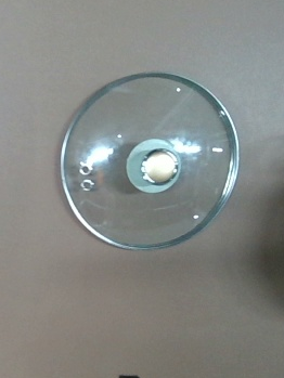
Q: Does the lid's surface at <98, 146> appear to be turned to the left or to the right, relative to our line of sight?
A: Right
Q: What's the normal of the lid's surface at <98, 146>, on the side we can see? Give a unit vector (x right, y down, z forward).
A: (0.25, 0.09, -0.96)
